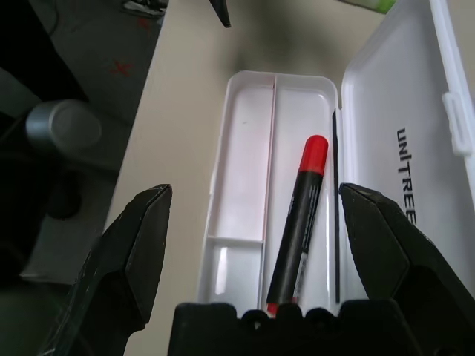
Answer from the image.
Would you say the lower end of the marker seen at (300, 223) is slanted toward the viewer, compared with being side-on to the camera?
yes
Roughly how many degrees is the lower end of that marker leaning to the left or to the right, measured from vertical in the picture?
13° left
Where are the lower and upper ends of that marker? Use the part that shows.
(278, 316) and (320, 136)
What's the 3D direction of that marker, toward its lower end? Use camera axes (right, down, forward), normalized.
(-0.29, 0.89, -0.35)
